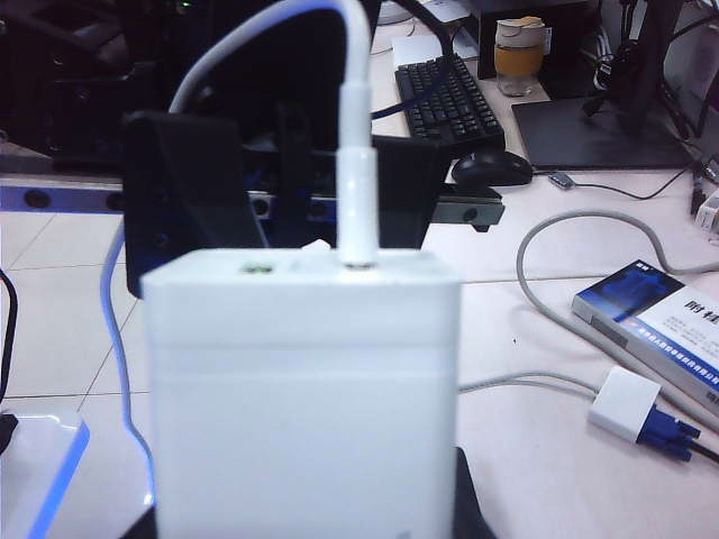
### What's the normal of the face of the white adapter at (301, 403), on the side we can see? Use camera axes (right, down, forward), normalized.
(0.04, 0.17, -0.98)

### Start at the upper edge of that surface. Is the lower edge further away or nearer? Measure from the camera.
Further away.

